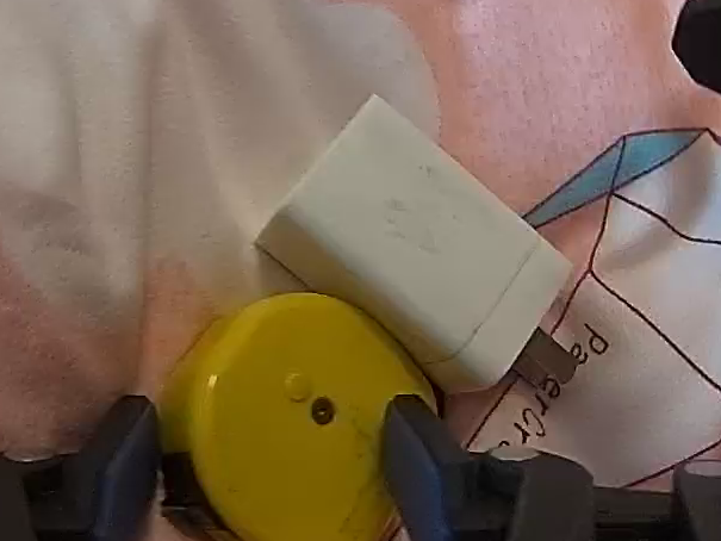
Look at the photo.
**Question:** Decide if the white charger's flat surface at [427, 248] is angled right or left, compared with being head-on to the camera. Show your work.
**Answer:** Normal (right, down, forward): (0.22, -0.15, -0.96)
Result: Right.

